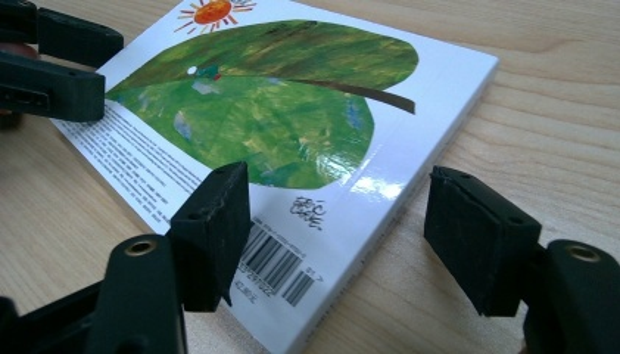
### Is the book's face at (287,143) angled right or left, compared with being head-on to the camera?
left

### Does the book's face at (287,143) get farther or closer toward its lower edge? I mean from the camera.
closer

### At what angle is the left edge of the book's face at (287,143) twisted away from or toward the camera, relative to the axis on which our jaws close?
away by 14 deg

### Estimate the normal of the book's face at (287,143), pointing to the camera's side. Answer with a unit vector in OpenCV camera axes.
(-0.24, -0.47, -0.85)

